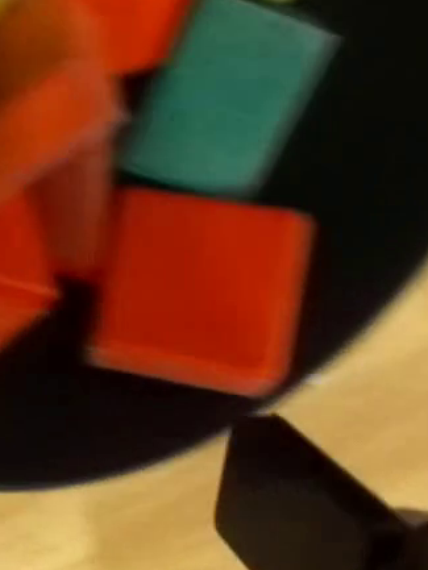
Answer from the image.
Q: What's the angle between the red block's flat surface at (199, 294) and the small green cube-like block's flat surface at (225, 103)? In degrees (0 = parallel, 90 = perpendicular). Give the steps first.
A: Normal (right, down, forward): (0.22, -0.23, -0.95)
Other normal: (0.10, 0.50, -0.86)
Result: 44°
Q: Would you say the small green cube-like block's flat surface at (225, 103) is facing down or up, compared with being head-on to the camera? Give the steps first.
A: Normal (right, down, forward): (0.10, 0.50, -0.86)
Result: down
